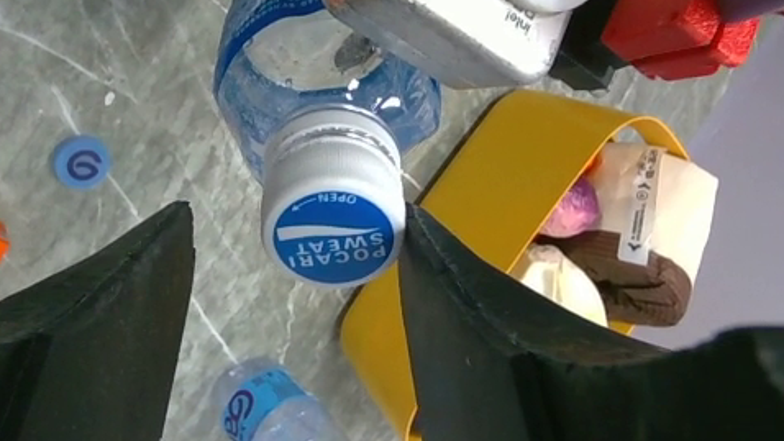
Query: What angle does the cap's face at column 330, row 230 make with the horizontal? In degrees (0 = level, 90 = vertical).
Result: 30 deg.
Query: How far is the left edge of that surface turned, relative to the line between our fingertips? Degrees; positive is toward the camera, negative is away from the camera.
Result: 1
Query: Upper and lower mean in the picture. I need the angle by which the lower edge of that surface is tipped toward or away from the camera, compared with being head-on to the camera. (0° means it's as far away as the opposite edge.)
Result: 37 deg away from the camera.
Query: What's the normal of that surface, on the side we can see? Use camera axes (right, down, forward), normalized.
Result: (0.11, 0.59, -0.80)
